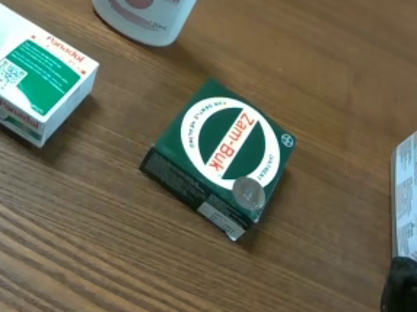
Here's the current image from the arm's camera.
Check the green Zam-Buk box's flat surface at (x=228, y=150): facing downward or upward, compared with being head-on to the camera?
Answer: Up.
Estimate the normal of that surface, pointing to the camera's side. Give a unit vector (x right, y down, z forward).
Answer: [0.36, -0.45, -0.82]
